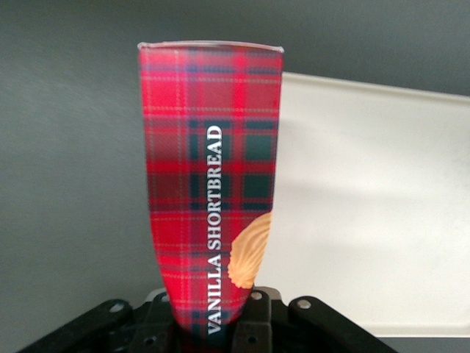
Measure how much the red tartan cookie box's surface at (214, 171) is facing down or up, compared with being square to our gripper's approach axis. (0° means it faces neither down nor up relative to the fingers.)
down by 6°

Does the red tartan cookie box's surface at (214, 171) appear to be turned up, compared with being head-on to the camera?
no

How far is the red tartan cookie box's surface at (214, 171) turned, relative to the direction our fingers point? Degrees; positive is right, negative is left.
3

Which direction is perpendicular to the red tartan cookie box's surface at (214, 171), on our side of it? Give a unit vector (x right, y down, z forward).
[0.04, 0.26, -0.97]

